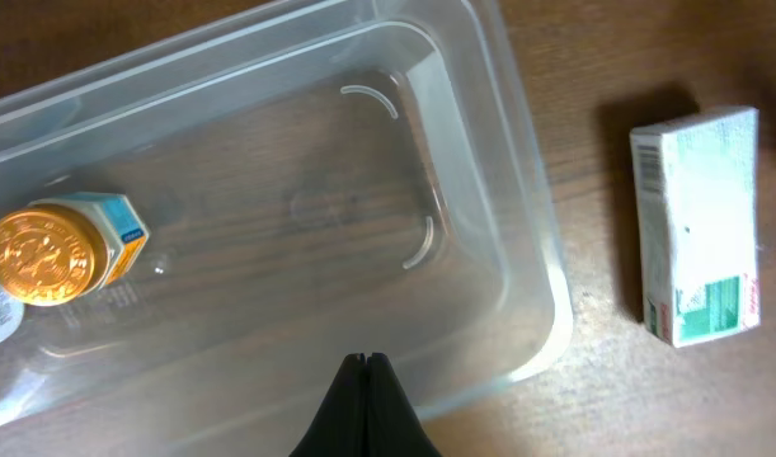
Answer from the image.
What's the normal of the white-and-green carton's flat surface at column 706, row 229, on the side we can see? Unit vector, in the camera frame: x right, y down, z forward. (0.13, 0.23, -0.96)
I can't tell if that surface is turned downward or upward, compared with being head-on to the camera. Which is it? Down
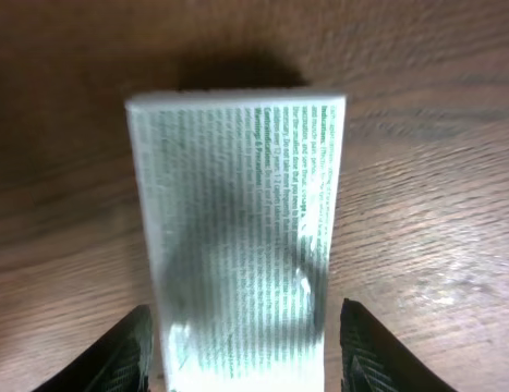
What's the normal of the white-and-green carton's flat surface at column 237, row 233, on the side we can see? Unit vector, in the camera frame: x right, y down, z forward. (0.07, 0.32, -0.94)
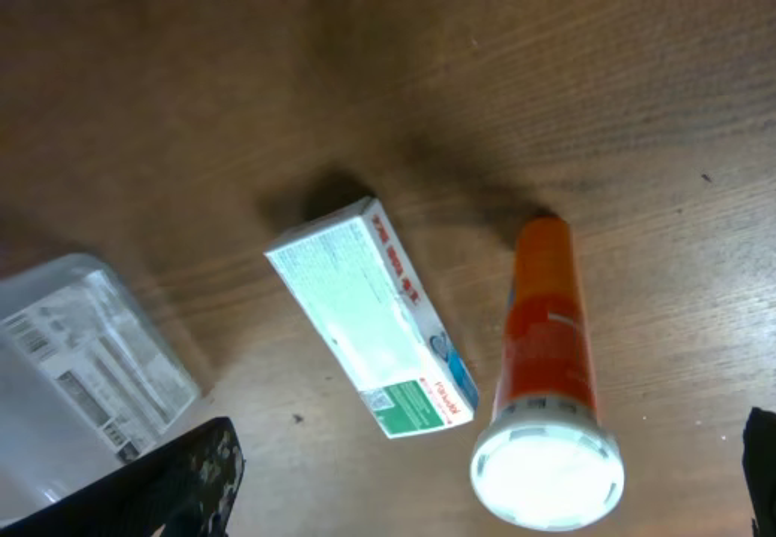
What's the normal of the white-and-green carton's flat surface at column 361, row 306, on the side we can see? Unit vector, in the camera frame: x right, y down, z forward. (-0.26, 0.42, -0.87)
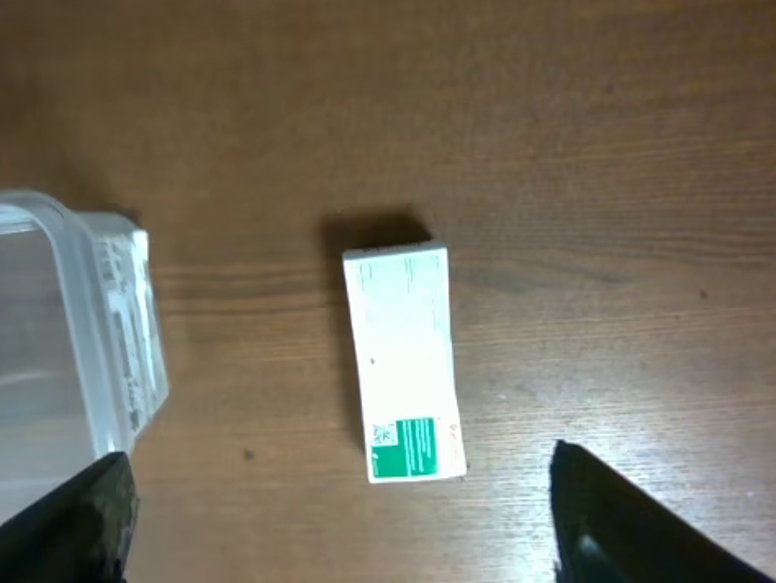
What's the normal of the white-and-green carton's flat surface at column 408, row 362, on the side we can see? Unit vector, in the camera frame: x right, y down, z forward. (0.07, 0.19, -0.98)
